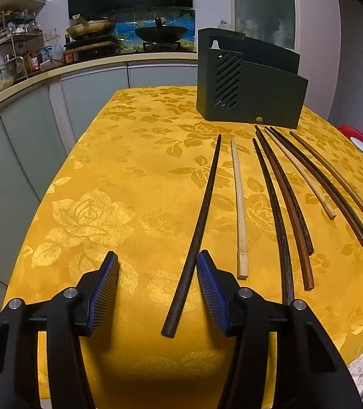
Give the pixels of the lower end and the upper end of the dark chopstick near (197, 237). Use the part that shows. (166, 336) and (219, 134)
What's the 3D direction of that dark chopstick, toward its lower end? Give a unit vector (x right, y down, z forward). [-0.25, 0.68, -0.69]
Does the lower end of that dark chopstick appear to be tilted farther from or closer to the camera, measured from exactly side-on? Closer.
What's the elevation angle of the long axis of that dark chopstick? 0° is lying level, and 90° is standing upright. 1°.
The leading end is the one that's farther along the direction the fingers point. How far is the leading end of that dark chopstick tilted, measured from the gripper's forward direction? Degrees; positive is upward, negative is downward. 32
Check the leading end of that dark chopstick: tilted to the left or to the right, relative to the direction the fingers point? Right.
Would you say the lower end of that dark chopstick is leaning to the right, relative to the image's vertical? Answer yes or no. No.
